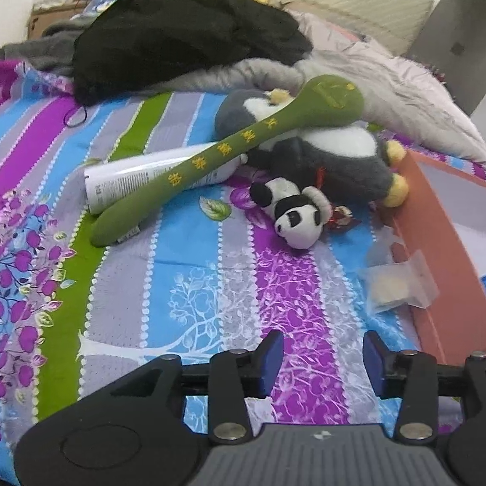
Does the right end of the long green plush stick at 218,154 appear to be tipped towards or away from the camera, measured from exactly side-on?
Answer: away from the camera
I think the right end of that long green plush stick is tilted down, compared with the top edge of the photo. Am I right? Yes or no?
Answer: no
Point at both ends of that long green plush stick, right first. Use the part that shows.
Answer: 358,88 and 90,242
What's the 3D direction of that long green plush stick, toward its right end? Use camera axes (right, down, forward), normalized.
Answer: x=0.79, y=-0.57, z=0.25
